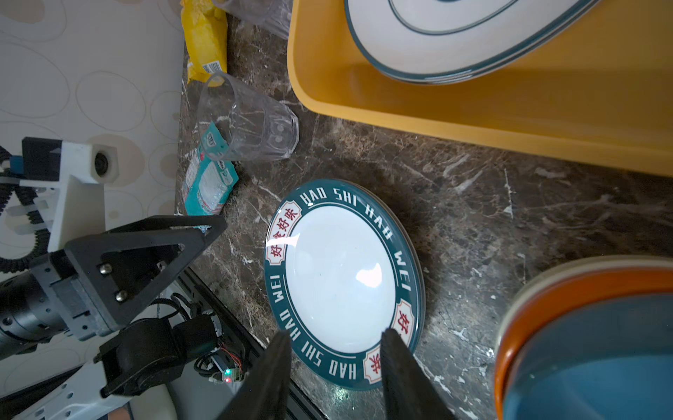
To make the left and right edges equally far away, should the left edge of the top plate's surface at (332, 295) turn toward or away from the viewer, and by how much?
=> Turn it toward the viewer by 34 degrees.
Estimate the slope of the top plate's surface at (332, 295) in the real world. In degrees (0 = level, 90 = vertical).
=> 6 degrees.
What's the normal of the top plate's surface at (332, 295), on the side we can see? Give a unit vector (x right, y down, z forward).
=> x=-0.53, y=-0.03, z=-0.85
